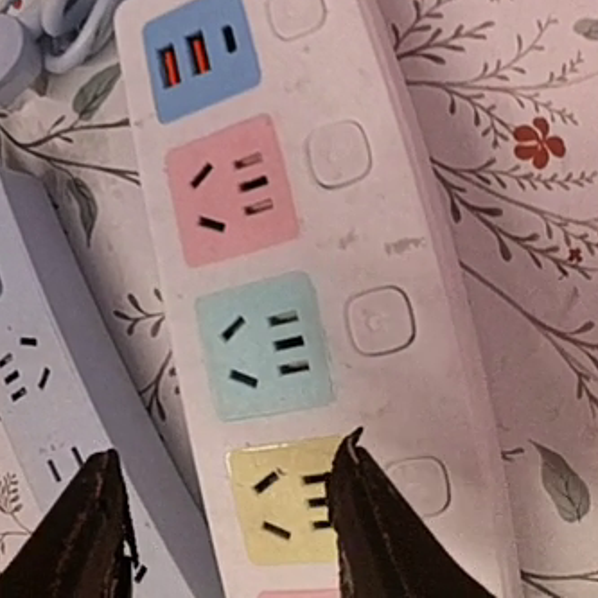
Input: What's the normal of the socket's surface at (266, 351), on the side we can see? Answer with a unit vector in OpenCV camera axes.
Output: (-0.36, 0.03, -0.93)
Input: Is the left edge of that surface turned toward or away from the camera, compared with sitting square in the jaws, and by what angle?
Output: 28 degrees away
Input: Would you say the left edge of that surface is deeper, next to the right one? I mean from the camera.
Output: yes
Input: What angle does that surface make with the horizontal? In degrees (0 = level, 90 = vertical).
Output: 0 degrees
